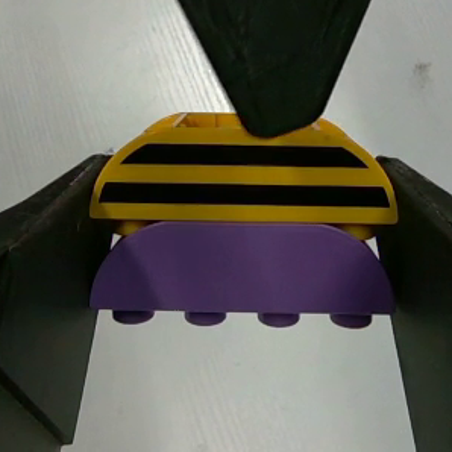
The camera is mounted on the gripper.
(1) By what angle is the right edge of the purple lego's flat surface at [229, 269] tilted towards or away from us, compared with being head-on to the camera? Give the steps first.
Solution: Normal (right, down, forward): [-0.06, 0.34, -0.94]
Result: towards by 3 deg
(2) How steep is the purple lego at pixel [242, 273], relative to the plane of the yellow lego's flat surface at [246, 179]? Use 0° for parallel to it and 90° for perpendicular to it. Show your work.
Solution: Ends: left [93, 271]; right [392, 275]
Axis, right to left (right, down, forward): [-1.00, -0.01, 0.07]
Other normal: [-0.06, 0.12, -0.99]
Result: 1 deg
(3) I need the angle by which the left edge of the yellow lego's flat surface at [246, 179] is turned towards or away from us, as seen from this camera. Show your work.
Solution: Normal (right, down, forward): [-0.06, 0.12, -0.99]
Result: away by 2 deg
